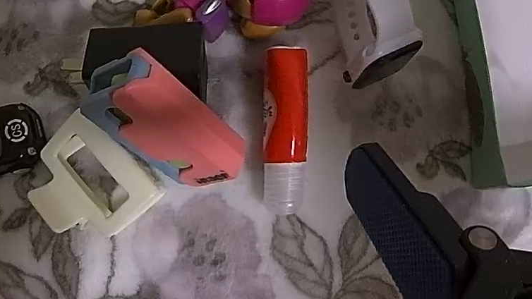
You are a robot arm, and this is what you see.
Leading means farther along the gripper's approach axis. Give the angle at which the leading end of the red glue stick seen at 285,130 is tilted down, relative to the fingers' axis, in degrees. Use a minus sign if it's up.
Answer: -64
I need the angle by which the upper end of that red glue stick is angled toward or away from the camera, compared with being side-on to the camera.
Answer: 3 degrees toward.
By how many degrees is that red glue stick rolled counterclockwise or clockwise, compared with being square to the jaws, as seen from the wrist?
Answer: 3 degrees clockwise.
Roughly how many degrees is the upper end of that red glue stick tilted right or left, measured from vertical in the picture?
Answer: 3 degrees right.
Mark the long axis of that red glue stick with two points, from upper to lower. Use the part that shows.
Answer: 287,46 and 279,214
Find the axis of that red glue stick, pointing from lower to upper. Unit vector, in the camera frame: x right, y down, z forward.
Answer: x=0.04, y=-0.99, z=-0.09
